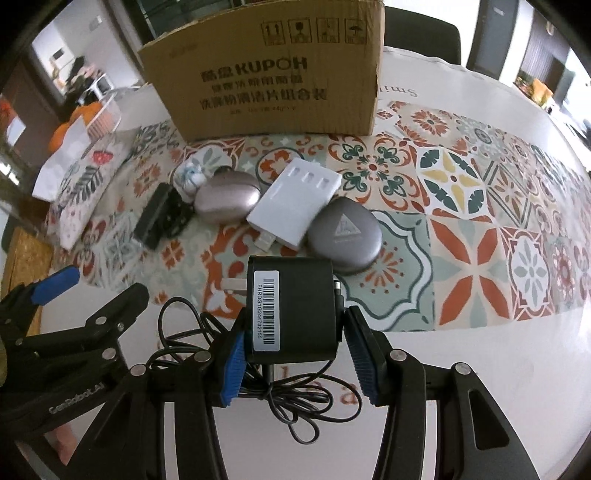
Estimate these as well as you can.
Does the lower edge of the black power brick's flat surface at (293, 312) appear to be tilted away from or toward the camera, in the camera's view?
Toward the camera.
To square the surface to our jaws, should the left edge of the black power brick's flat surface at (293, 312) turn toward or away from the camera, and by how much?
Turn it toward the camera by 1°.
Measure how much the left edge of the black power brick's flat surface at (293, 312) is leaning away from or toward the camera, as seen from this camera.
Away from the camera by 2°.
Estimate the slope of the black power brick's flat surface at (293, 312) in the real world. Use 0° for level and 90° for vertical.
7°.
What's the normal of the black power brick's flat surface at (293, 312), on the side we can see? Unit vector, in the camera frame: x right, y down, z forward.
[-0.02, -0.46, -0.89]
